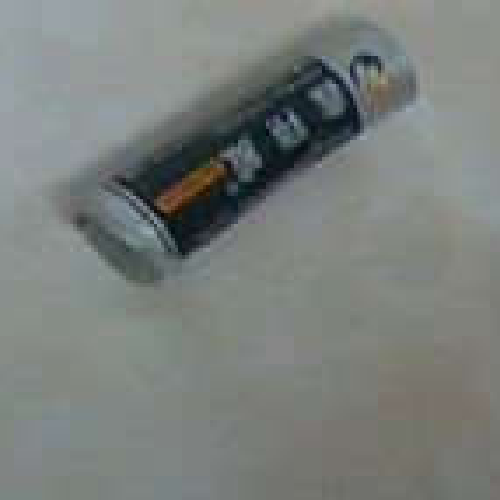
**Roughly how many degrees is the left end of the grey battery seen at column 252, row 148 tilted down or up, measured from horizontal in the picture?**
down by 35°

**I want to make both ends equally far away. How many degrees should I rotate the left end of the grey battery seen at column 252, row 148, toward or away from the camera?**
turn it away from the camera by 29°

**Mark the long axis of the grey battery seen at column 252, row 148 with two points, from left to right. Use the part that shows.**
column 101, row 253 and column 400, row 45

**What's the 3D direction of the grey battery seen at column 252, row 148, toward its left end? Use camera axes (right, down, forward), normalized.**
[-0.70, 0.56, -0.45]

